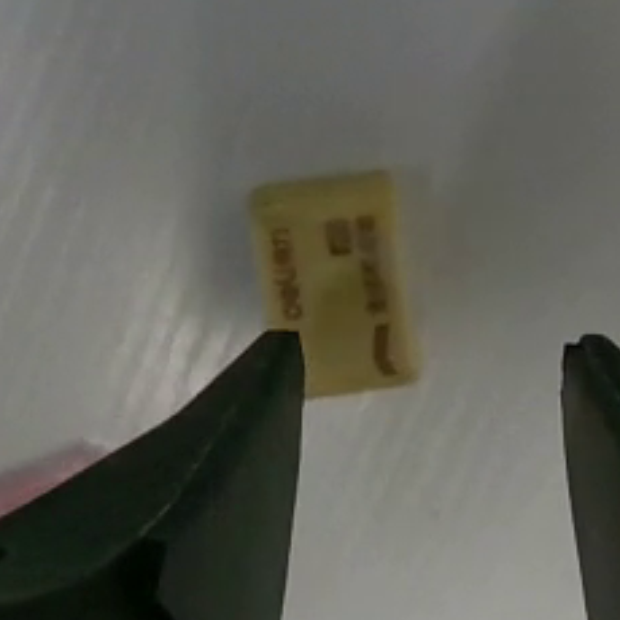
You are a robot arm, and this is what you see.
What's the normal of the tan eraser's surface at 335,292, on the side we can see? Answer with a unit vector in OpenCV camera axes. [0.01, 0.32, -0.95]
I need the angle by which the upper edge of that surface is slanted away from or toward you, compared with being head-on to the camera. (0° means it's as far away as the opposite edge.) 18° toward.
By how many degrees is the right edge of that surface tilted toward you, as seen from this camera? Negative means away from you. -2
